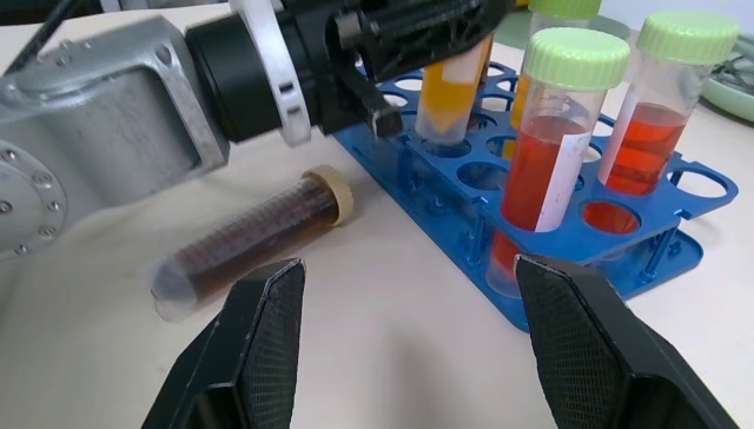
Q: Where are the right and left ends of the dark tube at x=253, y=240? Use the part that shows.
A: x=349, y=185 and x=149, y=299
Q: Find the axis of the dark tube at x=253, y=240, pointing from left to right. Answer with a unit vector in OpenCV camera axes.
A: (0.67, -0.43, 0.60)
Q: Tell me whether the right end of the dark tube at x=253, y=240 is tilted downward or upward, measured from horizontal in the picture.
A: Upward.
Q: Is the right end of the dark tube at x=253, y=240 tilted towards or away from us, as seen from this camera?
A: Away from us.
